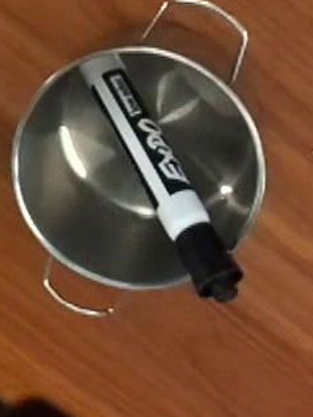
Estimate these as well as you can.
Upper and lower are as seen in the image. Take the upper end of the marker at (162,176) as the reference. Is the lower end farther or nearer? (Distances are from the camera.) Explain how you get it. Ends: lower (229,301); upper (95,55)
Axis, upper to lower (right, down, forward): x=0.41, y=0.79, z=-0.46
Result: nearer
